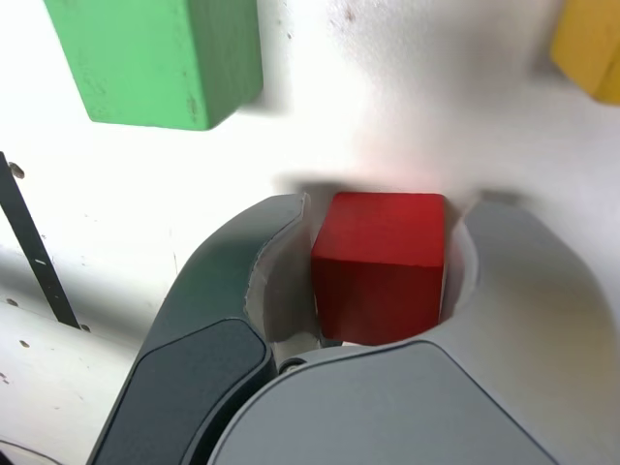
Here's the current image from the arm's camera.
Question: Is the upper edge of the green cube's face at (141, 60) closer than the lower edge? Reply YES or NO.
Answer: YES

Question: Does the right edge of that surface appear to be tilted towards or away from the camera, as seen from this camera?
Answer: towards

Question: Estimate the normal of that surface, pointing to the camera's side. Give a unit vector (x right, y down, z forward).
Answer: x=-0.24, y=0.59, z=-0.77

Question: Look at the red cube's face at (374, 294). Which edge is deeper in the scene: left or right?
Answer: left

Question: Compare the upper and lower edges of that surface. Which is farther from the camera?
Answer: lower

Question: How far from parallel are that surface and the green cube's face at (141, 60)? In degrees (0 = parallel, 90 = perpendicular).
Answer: 4 deg

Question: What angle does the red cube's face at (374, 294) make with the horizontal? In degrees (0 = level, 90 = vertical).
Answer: 4 deg

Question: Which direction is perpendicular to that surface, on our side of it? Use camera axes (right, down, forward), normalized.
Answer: x=-0.27, y=0.53, z=-0.80

